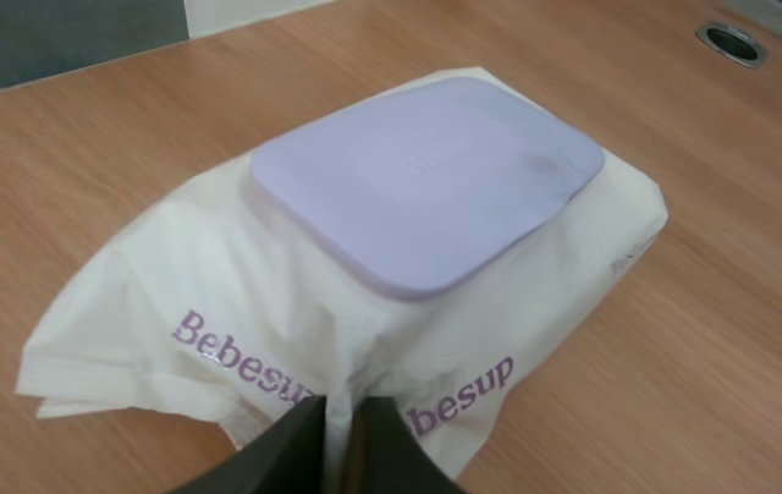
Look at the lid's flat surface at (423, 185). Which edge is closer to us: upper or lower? The lower edge
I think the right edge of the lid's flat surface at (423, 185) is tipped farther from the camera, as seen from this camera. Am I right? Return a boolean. True
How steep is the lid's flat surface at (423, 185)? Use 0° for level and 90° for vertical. 4 deg
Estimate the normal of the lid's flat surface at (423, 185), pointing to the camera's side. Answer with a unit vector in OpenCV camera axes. (0.20, -0.67, -0.72)
